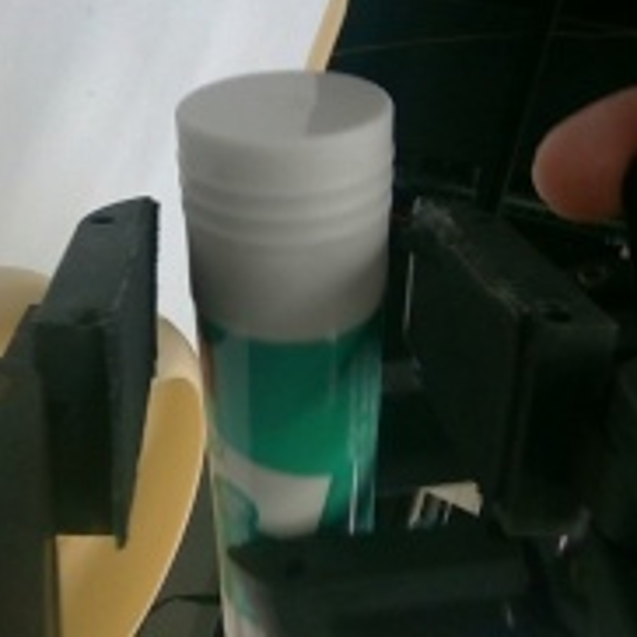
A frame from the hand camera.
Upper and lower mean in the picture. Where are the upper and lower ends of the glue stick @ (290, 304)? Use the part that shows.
(278, 73) and (302, 551)
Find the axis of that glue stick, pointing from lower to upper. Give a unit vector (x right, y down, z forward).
(-0.02, -0.89, -0.46)
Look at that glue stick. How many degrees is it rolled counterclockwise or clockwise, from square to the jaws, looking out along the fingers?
CCW by 5 deg.
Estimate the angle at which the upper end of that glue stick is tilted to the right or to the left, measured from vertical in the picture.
Left by 3 deg.
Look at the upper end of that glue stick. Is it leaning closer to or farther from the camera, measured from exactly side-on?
Closer.
